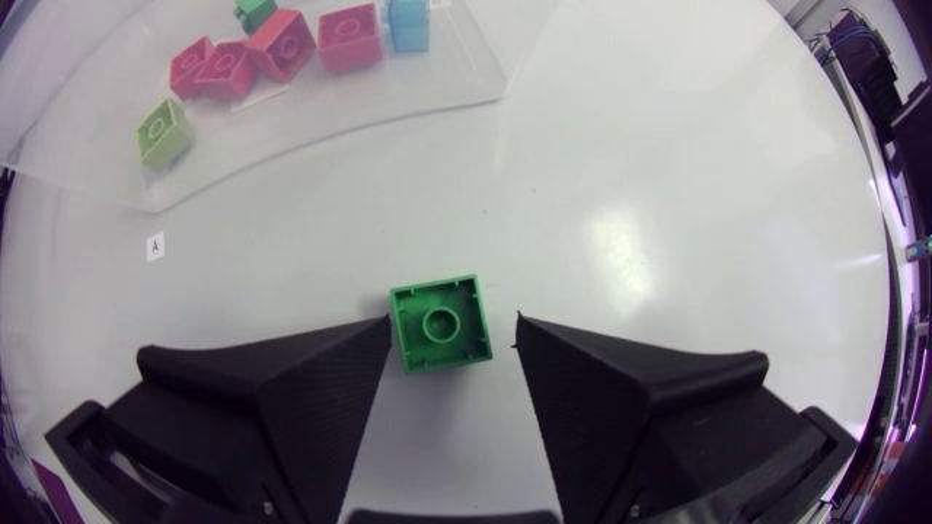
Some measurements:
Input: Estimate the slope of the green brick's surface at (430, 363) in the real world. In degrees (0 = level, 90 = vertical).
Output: 3 deg
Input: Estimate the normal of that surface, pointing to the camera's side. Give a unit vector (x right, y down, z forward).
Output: x=0.10, y=-0.20, z=-0.98
